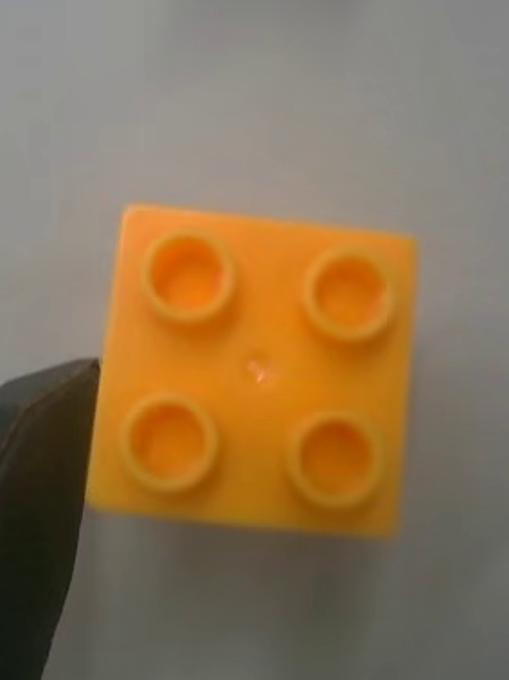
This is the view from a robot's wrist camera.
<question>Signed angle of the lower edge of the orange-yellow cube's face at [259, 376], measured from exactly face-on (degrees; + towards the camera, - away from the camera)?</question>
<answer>4</answer>
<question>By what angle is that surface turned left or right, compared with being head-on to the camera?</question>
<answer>1 deg left</answer>
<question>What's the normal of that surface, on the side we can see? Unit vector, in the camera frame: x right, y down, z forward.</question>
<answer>[-0.02, -0.12, -0.99]</answer>
